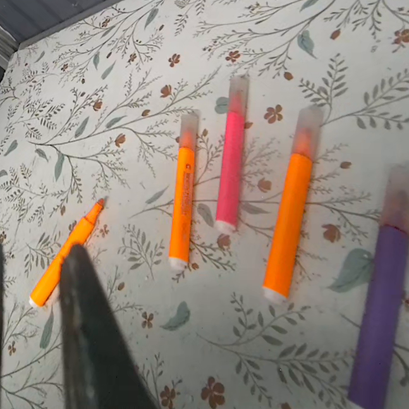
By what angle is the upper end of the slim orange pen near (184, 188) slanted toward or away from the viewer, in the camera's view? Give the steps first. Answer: Ends: upper (190, 112); lower (177, 270)
Axis, lower to upper (right, down, forward): [0.11, -0.92, 0.37]
Result: Away from the viewer by 24°.
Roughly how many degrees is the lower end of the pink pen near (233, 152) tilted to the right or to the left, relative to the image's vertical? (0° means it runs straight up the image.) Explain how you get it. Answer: Ends: lower (225, 233); upper (240, 75)
Result: To the left by 5°.
